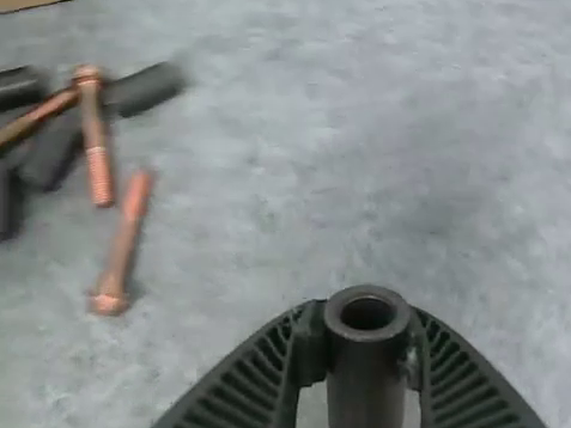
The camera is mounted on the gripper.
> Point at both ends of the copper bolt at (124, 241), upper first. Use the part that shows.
(145, 169) and (103, 315)
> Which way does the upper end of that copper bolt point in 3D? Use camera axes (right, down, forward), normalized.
(0.15, -0.91, 0.38)
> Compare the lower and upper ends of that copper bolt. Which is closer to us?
lower
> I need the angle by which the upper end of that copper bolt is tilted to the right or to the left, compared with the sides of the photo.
right by 16°
